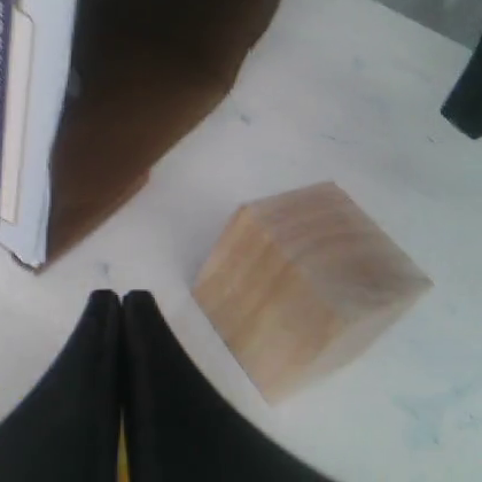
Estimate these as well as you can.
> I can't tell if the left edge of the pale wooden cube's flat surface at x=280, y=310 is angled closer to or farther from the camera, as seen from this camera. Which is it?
Farther
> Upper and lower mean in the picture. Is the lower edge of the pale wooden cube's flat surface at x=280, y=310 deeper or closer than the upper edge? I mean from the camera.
Deeper
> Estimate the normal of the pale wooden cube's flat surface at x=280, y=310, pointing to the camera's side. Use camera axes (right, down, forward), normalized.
x=-0.70, y=0.27, z=-0.66
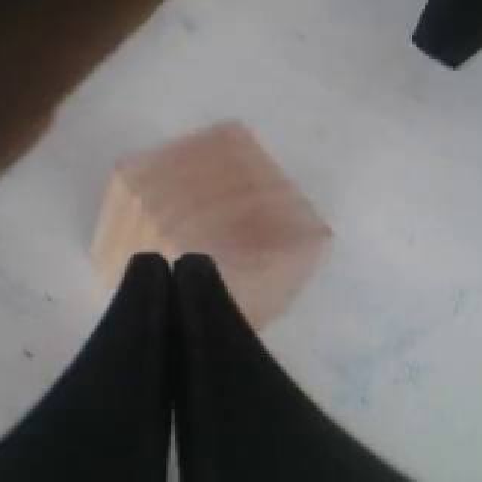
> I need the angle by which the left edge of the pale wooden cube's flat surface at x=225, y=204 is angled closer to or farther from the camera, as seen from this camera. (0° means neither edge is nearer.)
19 degrees closer
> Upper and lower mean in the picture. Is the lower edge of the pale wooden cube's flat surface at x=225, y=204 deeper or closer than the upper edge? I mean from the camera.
Closer
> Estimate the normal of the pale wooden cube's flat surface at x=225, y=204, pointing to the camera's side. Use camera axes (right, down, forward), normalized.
x=0.27, y=-0.54, z=-0.79
